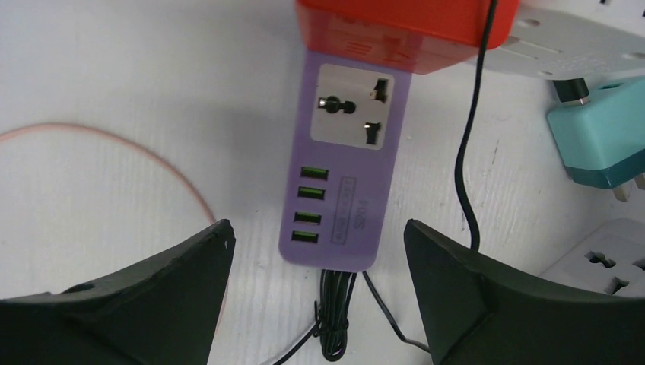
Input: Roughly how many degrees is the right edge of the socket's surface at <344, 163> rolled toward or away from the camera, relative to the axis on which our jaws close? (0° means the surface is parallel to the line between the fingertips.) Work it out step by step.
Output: Normal (right, down, forward): [0.05, 0.20, -0.98]
Line between the fingertips: [1.00, 0.00, -0.01]
Result: away from the camera by 3 degrees
